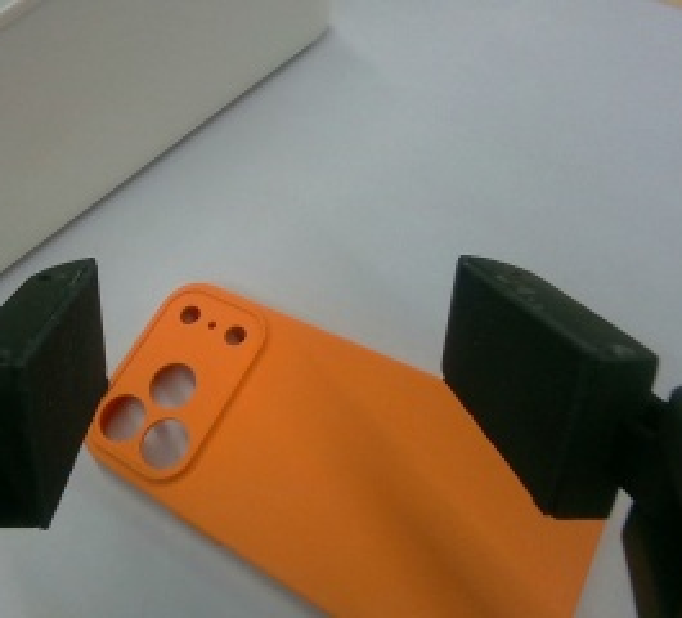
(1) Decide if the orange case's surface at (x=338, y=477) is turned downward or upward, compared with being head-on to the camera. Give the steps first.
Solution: Normal (right, down, forward): x=-0.09, y=-0.48, z=-0.87
Result: Upward
